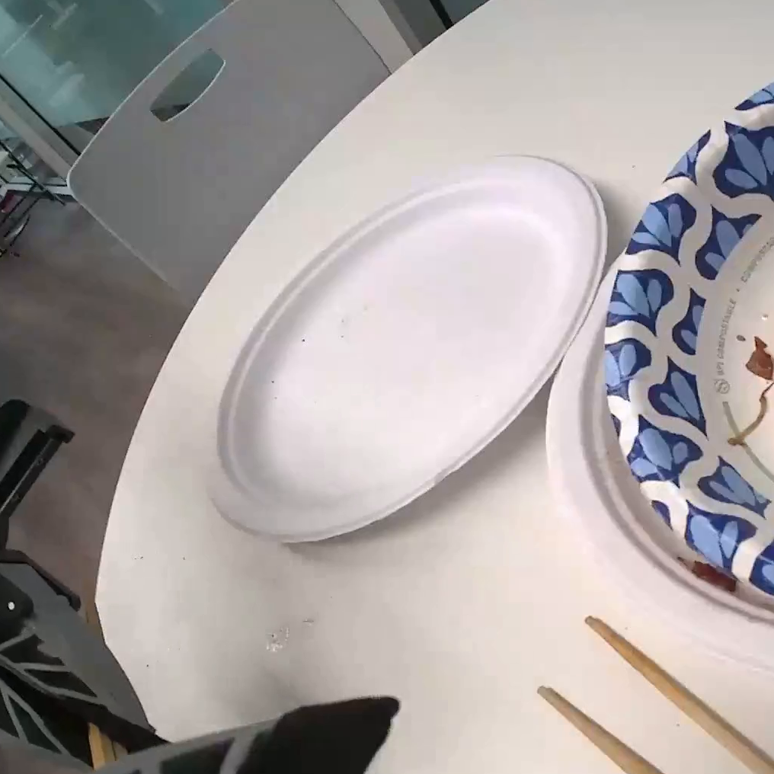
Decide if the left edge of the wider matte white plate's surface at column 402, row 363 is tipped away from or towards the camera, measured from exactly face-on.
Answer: Away.
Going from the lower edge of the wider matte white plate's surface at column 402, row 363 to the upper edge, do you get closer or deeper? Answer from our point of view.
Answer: Deeper.
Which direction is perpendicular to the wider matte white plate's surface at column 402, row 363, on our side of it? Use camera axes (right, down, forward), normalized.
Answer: x=-0.59, y=-0.59, z=-0.55
